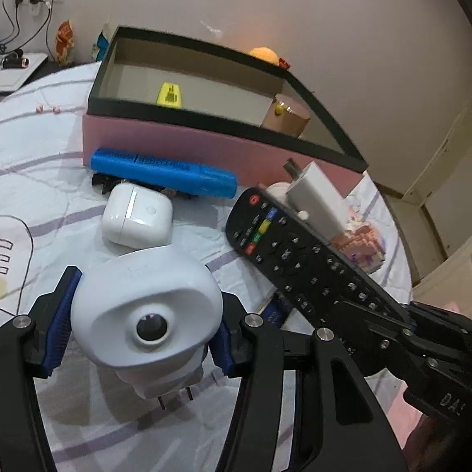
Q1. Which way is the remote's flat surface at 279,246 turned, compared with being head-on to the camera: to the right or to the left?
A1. Left.

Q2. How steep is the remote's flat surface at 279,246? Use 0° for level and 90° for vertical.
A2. 74 deg.

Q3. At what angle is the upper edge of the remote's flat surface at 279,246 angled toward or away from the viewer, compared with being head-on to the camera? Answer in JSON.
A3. {"direction": "toward", "degrees": 6}

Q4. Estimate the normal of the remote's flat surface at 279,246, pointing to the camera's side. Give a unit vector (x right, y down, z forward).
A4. [-0.60, 0.06, -0.80]

